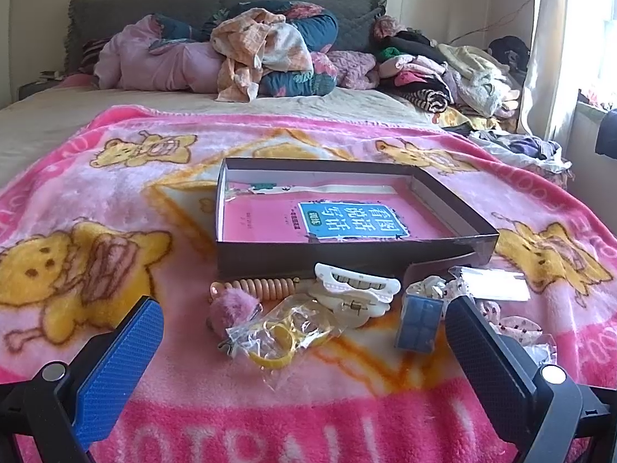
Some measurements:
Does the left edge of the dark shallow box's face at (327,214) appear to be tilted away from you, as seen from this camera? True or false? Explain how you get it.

Normal (right, down, forward): (0.10, -0.86, -0.51)
Result: False

